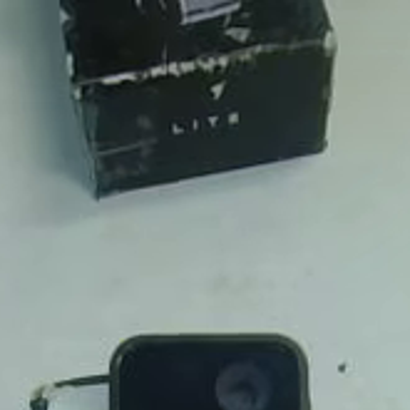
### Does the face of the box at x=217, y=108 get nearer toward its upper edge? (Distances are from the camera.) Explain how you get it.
Normal (right, down, forward): x=0.18, y=0.61, z=-0.77
Result: yes

